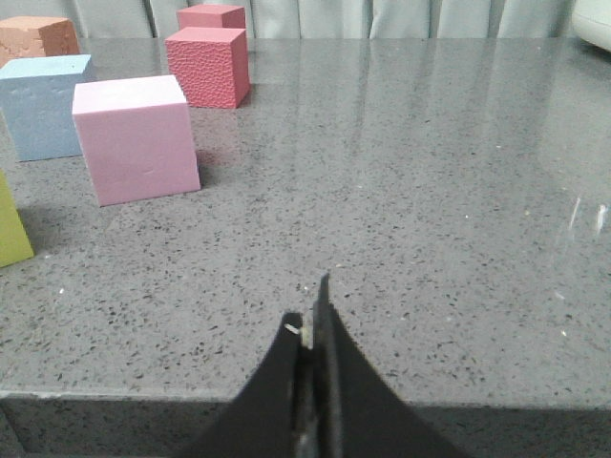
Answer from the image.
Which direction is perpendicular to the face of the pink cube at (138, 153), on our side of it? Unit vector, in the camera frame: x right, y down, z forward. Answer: (0.35, 0.52, -0.78)
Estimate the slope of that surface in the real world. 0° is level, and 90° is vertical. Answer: 89 degrees
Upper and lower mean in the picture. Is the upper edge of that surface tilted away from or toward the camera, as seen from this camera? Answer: Toward
